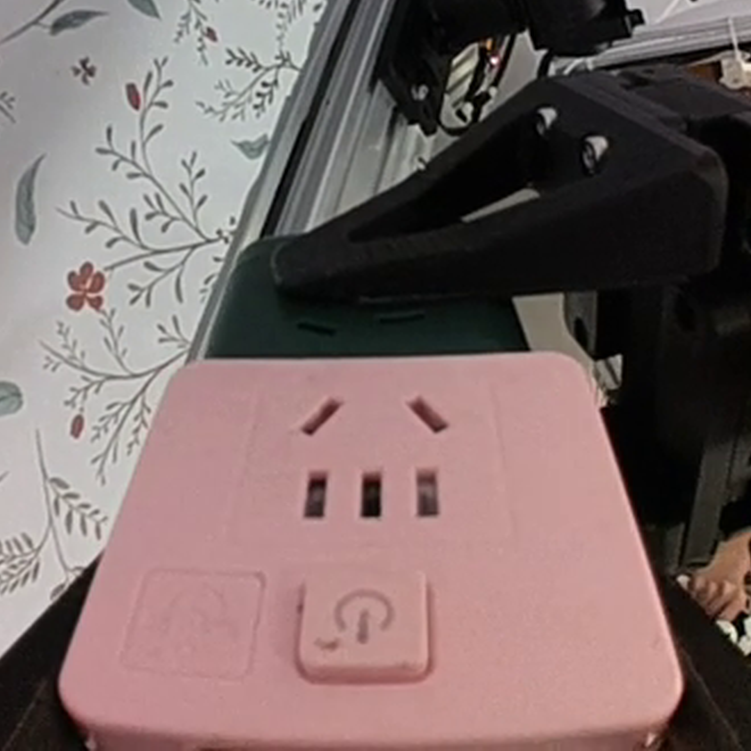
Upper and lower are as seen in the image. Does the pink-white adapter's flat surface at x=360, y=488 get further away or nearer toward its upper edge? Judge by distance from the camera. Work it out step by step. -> Normal (right, down, forward): [0.01, -0.75, -0.66]
Result: further away
